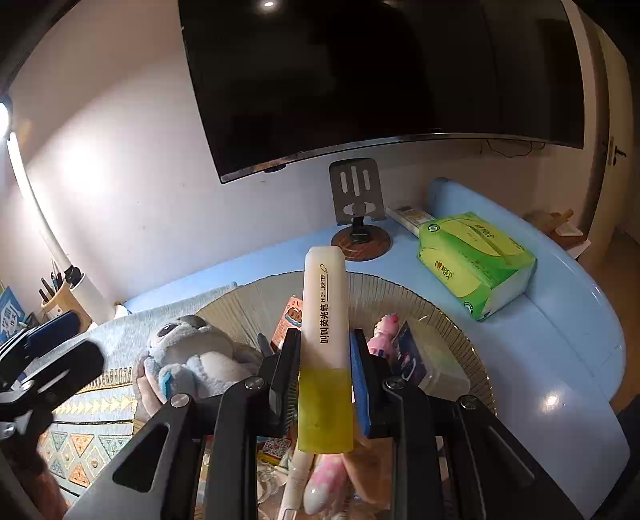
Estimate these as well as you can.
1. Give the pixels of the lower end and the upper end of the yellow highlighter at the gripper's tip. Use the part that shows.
(326, 464) and (324, 245)
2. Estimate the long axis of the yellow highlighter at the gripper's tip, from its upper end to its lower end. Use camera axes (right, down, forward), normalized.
x=-0.01, y=0.82, z=-0.57
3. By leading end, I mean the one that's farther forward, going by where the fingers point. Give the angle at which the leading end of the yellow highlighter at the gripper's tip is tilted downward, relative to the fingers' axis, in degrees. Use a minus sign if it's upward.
-44
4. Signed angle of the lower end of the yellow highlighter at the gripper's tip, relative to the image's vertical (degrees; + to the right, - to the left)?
0
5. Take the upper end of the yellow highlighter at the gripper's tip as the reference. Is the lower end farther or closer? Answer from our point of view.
closer
